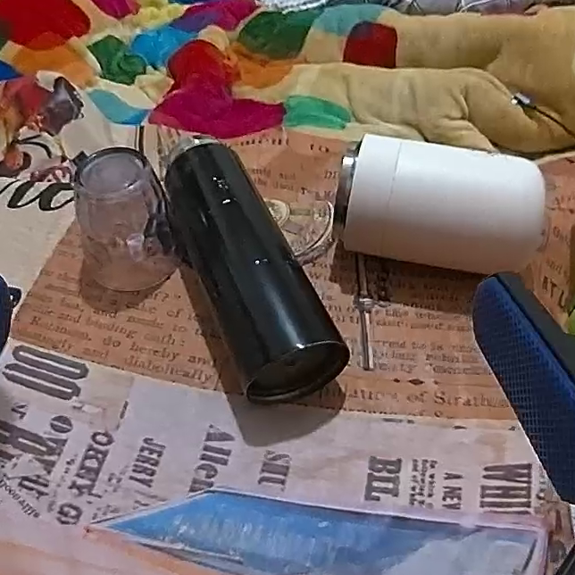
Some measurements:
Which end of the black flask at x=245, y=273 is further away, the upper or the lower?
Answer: The upper end
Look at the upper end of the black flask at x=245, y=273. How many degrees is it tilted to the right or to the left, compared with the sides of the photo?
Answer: 29° to the left
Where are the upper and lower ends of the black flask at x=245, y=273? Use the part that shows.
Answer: x=180, y=150 and x=313, y=394
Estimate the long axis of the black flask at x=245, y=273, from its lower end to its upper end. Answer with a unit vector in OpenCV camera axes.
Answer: (-0.43, -0.71, 0.57)
